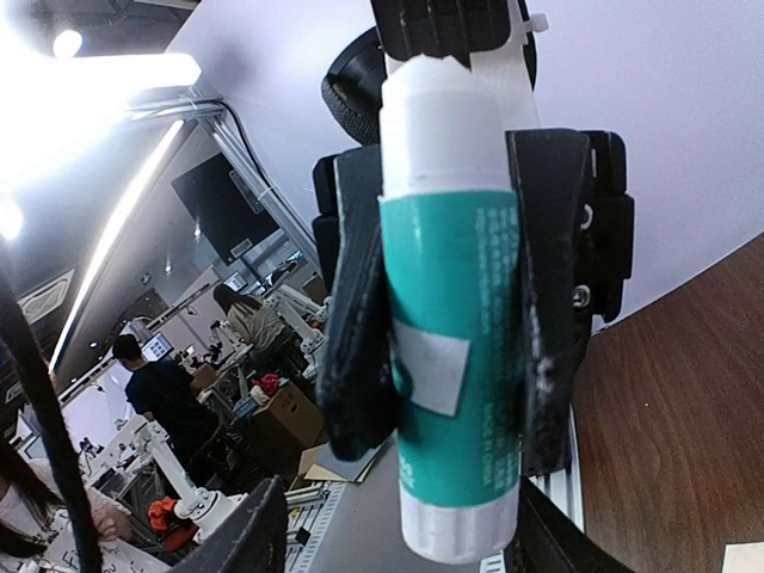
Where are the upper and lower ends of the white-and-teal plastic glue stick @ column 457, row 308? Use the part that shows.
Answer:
column 435, row 55 and column 460, row 563
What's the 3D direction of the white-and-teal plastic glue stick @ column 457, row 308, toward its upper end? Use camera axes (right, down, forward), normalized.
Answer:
x=-0.07, y=-0.99, z=-0.07
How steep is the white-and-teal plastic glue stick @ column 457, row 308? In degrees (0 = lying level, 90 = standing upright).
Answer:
55 deg
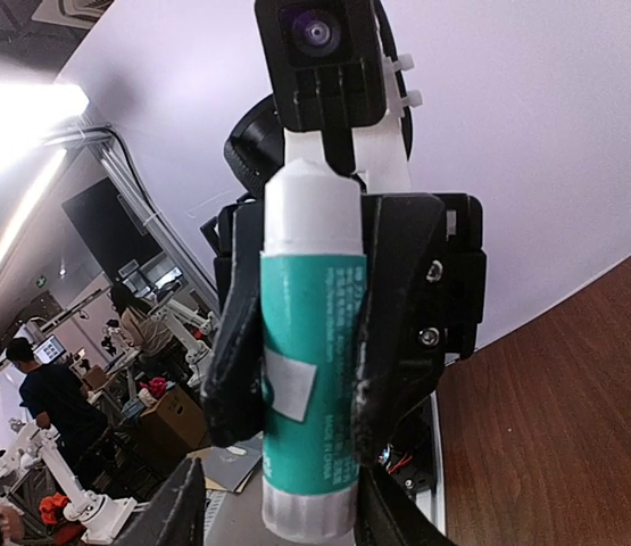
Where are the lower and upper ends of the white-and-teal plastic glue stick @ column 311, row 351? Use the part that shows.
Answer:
column 303, row 542 and column 312, row 159
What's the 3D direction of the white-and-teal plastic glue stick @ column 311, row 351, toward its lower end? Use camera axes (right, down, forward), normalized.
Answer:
x=-0.01, y=1.00, z=-0.03
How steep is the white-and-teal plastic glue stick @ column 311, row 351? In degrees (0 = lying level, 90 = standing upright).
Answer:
50 deg
